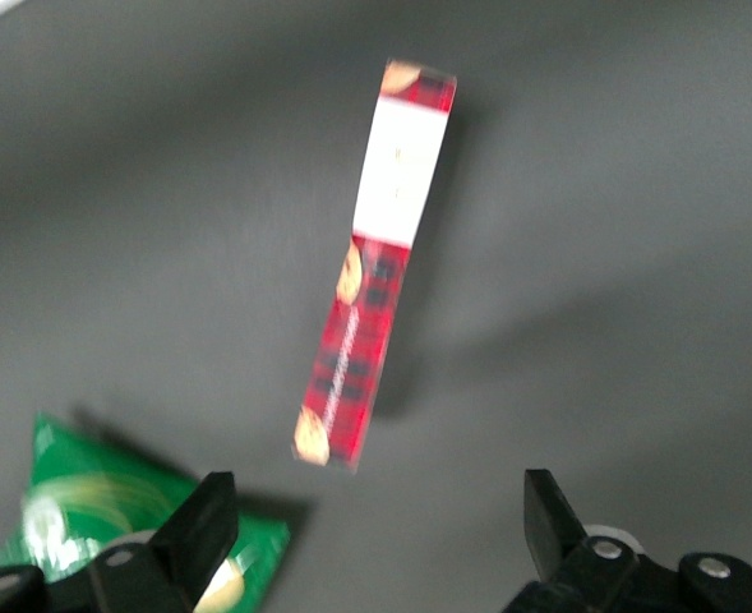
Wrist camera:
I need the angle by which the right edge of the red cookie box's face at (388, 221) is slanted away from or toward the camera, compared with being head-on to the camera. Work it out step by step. Normal (right, down, forward): (-0.11, 0.16, -0.98)
Result: 5° toward.
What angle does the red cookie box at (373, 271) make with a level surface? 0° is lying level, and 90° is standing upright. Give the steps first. Ends: lower (322, 466); upper (426, 68)
Axis, upper to lower (right, down, forward): (-0.25, 0.95, 0.20)
Up: (-0.12, 0.17, -0.98)
Result: 0°.
